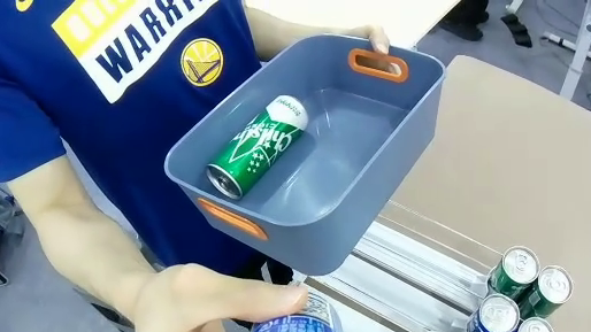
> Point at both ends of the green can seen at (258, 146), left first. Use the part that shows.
(216, 189) and (302, 104)
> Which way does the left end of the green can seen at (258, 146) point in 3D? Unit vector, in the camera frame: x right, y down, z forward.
[-0.61, 0.66, -0.44]
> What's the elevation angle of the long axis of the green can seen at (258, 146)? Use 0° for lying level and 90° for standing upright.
2°.
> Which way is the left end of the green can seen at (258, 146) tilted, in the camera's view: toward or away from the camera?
Toward the camera.
